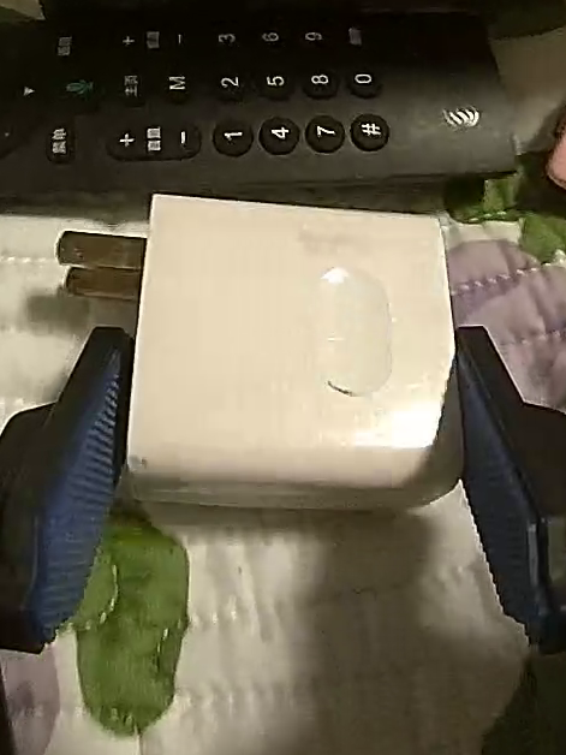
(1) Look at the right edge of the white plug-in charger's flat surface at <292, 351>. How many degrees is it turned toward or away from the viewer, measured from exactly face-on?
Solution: Away by 8 deg.
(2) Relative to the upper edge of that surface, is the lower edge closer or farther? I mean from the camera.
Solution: Closer.
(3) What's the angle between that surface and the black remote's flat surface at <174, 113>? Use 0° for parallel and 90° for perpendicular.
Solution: 10 deg.
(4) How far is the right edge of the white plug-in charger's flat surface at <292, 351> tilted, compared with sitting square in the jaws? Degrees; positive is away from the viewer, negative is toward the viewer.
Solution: 6
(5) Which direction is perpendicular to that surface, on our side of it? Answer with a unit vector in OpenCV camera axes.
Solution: (0.12, -0.27, -0.95)
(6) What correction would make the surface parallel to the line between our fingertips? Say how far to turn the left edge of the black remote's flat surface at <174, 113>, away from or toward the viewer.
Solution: Turn it away from the viewer by 5 deg.
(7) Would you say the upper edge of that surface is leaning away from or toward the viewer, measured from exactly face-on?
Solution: Away.
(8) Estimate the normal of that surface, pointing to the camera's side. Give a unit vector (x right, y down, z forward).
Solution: (0.10, -0.11, -0.99)
